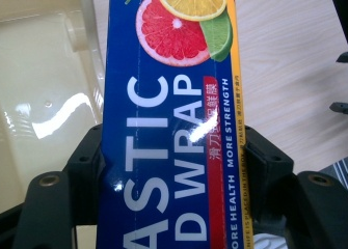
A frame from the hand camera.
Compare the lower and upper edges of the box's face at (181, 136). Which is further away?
upper
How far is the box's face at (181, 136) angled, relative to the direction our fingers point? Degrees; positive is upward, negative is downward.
30
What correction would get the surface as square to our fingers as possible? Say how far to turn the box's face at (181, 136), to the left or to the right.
turn it left by 2 degrees
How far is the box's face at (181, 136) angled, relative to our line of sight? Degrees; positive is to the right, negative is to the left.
11
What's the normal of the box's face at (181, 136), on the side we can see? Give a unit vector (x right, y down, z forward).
[0.15, -0.21, -0.97]
